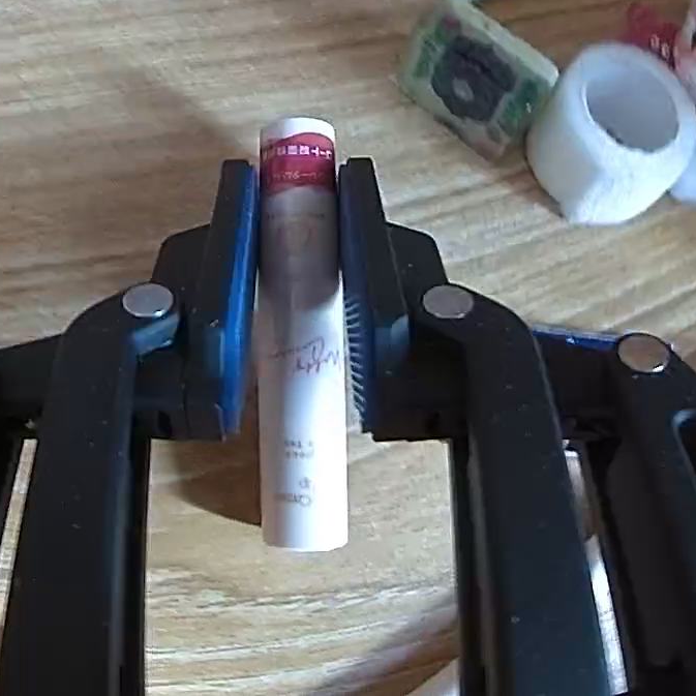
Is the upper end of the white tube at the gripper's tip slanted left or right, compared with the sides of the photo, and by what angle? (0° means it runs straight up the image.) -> Left by 2 degrees
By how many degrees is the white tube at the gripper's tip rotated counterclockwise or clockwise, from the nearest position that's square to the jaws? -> Counterclockwise by 2 degrees
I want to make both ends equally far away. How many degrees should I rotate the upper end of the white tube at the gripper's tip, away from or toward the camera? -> Turn it away from the camera by 3 degrees
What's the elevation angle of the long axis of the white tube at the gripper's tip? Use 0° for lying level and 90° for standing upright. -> 15 degrees
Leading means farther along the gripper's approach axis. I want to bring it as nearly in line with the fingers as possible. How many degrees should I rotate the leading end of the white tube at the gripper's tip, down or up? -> Turn it down by 49 degrees
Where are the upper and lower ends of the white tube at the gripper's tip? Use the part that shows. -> (294, 118) and (309, 551)
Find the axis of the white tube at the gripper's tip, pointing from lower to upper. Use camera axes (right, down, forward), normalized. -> (-0.05, -1.00, -0.07)
